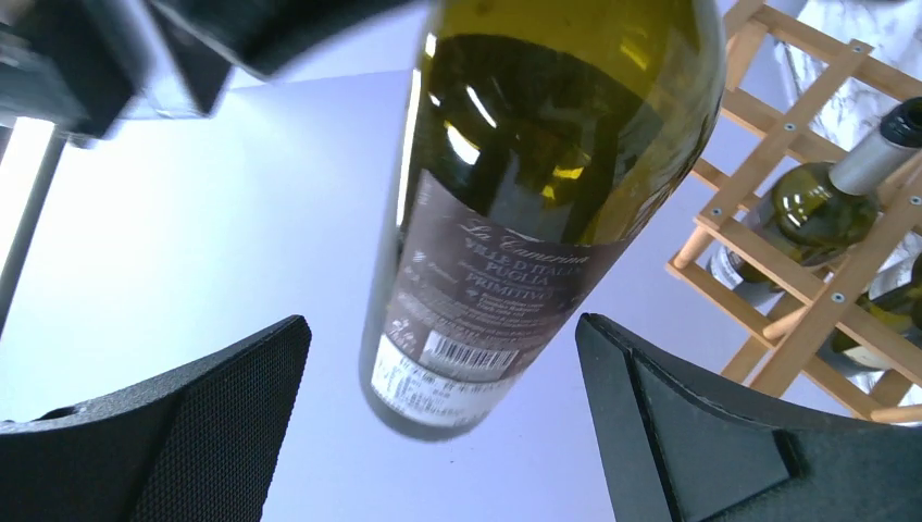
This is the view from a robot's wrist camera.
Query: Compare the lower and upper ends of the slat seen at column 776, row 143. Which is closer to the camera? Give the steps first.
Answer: Ends: lower column 706, row 223; upper column 863, row 43
Axis, upper to lower (right, down, forward): x=-0.69, y=0.71, z=-0.16
Result: lower
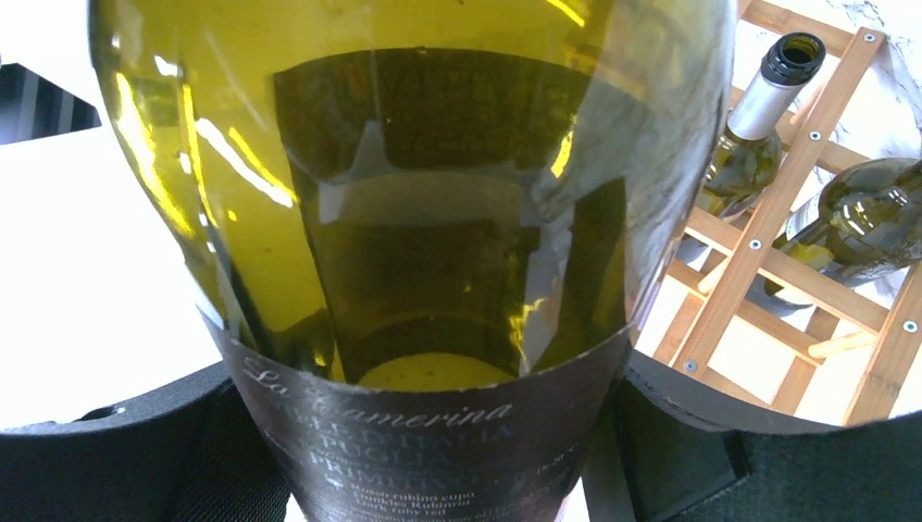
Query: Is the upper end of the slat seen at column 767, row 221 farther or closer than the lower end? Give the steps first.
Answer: Ends: upper column 874, row 30; lower column 683, row 372
Axis, lower to upper (right, down, forward): x=0.56, y=-0.81, z=0.18
Result: farther
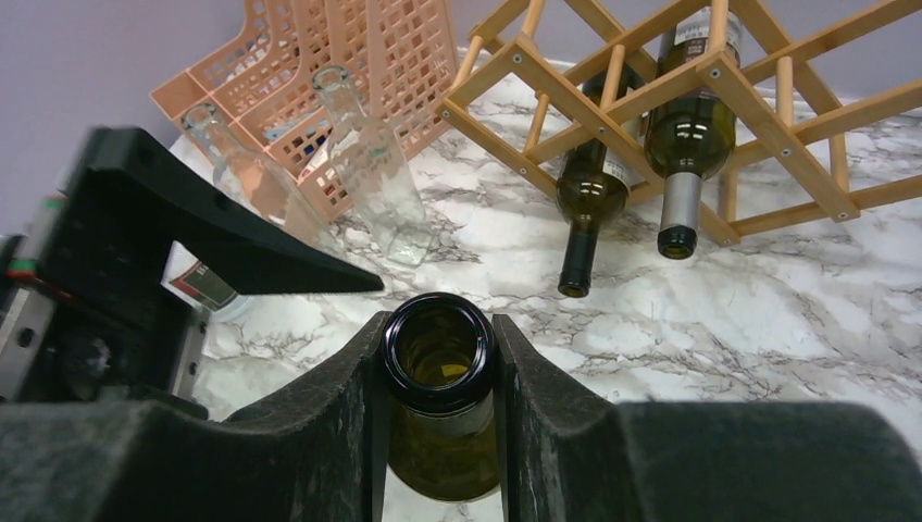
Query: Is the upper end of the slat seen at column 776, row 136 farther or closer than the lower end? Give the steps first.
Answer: Ends: upper column 707, row 59; lower column 849, row 220
Axis, lower to upper (right, down, forward): x=-0.79, y=-0.47, z=-0.40
Result: closer
